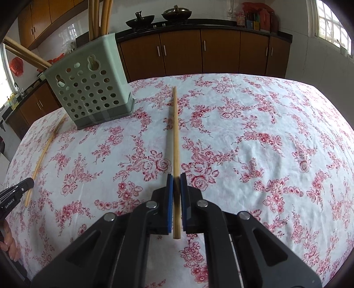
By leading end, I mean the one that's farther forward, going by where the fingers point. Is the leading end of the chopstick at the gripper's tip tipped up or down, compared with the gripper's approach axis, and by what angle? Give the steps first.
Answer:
Ends: upper (175, 86); lower (177, 238)
Axis, lower to upper (right, down, forward): x=-0.02, y=-0.73, z=0.68
Fingers: x=-0.01, y=-0.25, z=0.97
Result: Up by 32 degrees.
